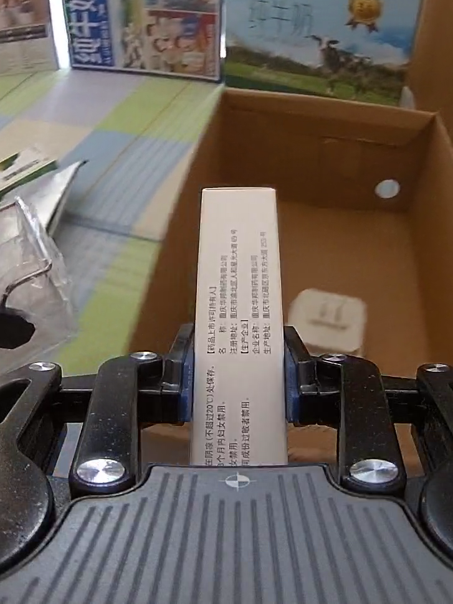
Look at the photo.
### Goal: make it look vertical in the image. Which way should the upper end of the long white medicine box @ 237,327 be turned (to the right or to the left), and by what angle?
0°.

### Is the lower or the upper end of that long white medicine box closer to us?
Lower.

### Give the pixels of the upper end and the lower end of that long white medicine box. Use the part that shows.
236,187 and 237,466

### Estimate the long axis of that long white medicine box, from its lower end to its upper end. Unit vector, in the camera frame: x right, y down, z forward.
(0.01, -0.90, 0.44)

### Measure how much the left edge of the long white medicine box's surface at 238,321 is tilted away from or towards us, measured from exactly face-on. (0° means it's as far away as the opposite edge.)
2° away.

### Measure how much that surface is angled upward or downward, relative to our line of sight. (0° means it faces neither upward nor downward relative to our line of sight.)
24° up.

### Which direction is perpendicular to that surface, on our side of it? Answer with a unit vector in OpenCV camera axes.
(-0.06, -0.44, -0.90)

